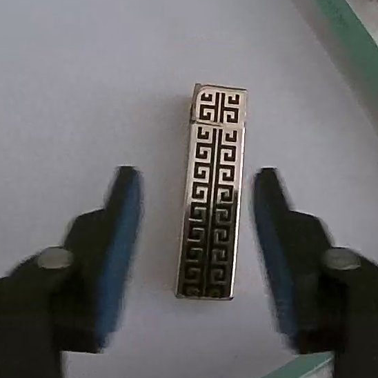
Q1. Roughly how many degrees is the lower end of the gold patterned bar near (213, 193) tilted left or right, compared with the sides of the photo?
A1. 4° left

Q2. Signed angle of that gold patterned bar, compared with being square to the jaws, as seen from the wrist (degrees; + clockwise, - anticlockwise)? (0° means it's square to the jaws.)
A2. 6

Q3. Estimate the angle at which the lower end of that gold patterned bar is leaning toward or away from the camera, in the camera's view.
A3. 6° toward

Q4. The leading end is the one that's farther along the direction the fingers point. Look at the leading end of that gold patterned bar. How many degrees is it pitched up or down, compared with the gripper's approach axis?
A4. 53° up

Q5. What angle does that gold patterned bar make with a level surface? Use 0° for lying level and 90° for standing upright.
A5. 1°

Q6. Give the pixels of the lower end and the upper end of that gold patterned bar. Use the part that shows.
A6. (204, 299) and (220, 85)

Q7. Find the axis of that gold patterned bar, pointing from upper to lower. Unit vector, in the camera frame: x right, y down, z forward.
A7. x=-0.09, y=0.99, z=-0.10

